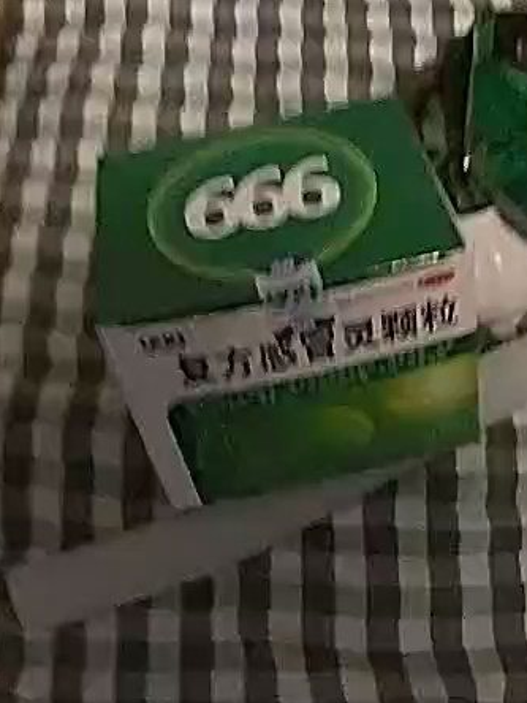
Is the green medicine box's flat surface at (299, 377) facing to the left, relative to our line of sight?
no
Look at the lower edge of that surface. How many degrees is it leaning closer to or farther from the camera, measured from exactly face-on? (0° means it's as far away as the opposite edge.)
farther by 46 degrees
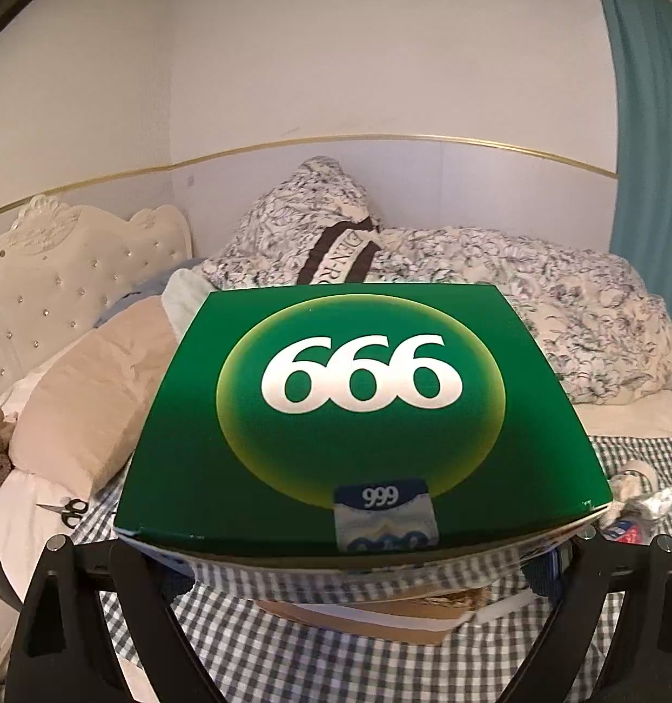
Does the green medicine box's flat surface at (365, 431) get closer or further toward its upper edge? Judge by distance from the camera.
further
